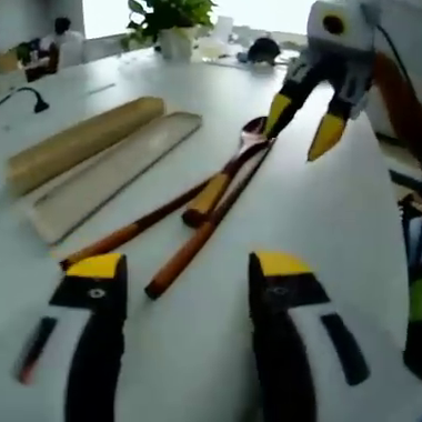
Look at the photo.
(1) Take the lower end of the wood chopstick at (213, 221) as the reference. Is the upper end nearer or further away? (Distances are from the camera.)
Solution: Further away.
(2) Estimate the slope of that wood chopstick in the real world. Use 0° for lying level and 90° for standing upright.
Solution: 2°.
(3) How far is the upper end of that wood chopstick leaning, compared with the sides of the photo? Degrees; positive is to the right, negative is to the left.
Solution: 39
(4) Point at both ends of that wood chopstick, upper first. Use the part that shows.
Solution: (274, 141) and (147, 295)
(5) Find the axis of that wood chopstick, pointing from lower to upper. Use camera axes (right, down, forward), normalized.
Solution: x=0.50, y=-0.58, z=0.64
